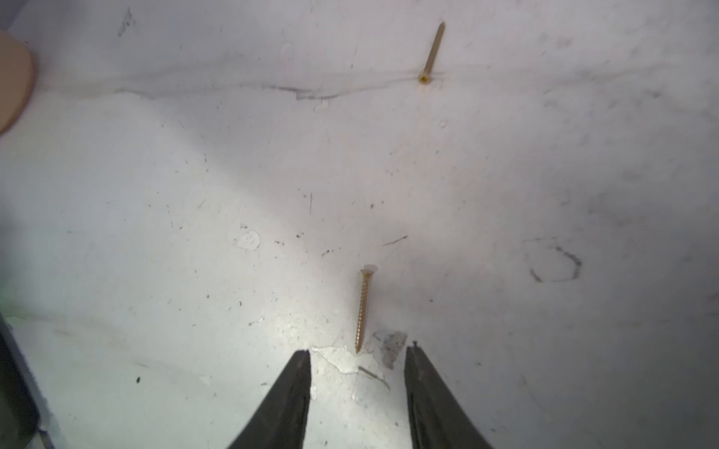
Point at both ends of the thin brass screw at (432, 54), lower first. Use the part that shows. (423, 83) and (443, 21)
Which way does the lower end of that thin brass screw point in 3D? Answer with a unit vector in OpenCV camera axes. x=-0.34, y=0.93, z=-0.15
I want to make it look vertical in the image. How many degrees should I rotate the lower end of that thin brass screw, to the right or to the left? turn it 19° right
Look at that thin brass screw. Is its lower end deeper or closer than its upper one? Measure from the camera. closer
